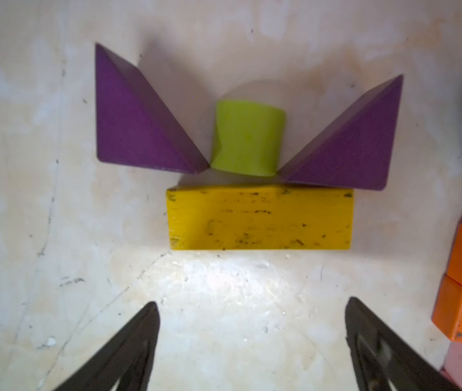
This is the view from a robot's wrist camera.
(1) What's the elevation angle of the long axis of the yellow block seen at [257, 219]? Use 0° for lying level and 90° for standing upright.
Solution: 2 degrees
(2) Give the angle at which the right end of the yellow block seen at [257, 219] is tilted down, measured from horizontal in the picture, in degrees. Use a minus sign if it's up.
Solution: 1
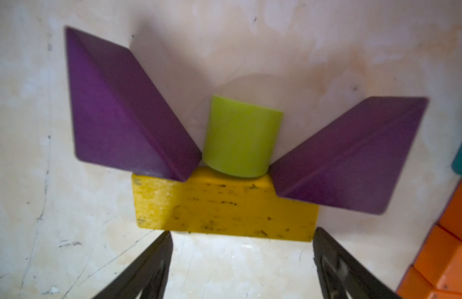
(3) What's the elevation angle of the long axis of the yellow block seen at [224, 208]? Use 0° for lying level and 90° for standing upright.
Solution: 0 degrees
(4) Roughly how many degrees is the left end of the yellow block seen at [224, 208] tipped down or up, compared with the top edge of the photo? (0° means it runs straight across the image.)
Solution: 7 degrees up
